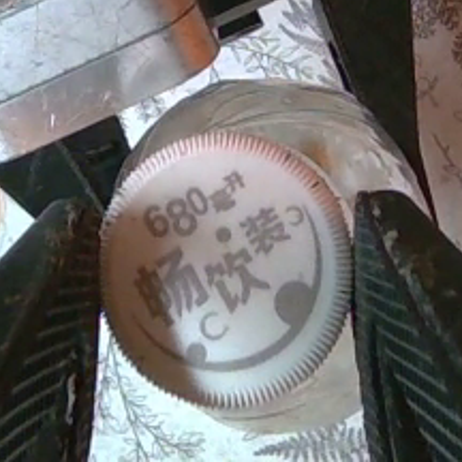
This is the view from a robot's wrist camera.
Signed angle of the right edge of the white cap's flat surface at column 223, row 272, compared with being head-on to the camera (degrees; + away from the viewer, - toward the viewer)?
-6

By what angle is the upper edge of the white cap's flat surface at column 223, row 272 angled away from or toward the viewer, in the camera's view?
toward by 10°

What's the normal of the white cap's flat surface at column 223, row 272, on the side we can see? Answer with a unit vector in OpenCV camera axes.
[-0.09, 0.13, -0.99]

